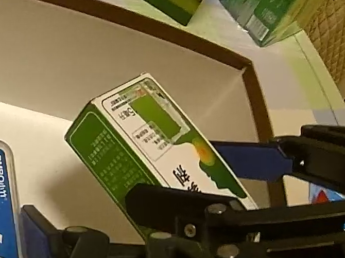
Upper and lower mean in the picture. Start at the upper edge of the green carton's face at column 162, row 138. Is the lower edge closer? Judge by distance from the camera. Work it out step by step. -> Normal (right, down, forward): [0.58, -0.57, -0.58]
Result: Yes
